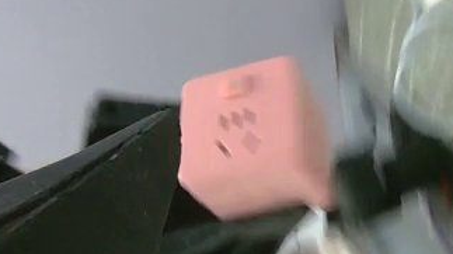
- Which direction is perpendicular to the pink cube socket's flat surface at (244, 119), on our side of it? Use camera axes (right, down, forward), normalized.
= (-0.43, -0.44, -0.79)
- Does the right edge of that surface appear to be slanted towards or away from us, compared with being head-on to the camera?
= Towards us
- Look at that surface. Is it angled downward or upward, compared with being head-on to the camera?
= Upward
